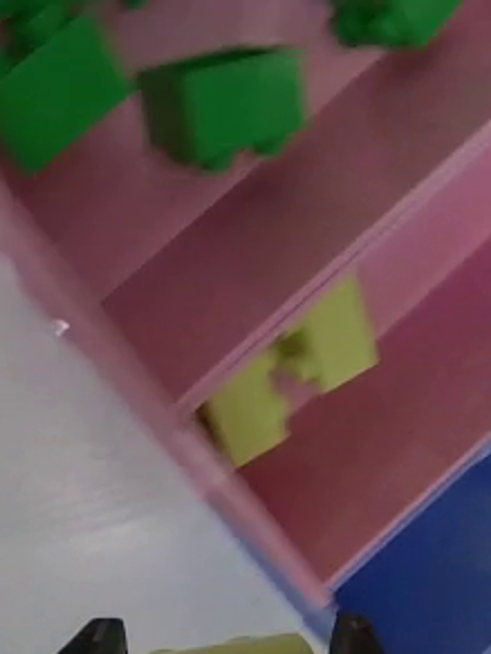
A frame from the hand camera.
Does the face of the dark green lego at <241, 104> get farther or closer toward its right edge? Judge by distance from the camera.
Farther

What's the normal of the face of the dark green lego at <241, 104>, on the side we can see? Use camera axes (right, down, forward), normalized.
(0.47, 0.24, -0.85)

